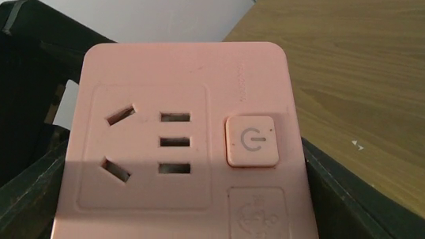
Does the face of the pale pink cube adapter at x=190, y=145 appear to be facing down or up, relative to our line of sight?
Up.

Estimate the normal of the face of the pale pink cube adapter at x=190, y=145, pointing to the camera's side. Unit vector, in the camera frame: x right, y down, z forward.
x=0.08, y=-0.26, z=-0.96

